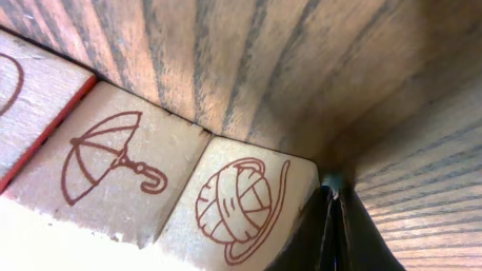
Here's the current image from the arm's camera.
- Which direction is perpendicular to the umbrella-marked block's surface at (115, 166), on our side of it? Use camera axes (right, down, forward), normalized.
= x=0.20, y=-0.20, z=-0.96
